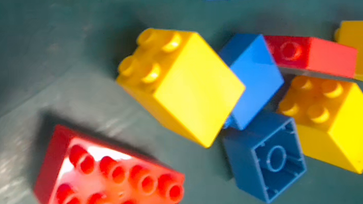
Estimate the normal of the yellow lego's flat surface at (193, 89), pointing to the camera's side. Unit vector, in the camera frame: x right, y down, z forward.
(0.63, 0.21, -0.74)
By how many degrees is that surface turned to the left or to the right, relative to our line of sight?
Right by 42 deg.
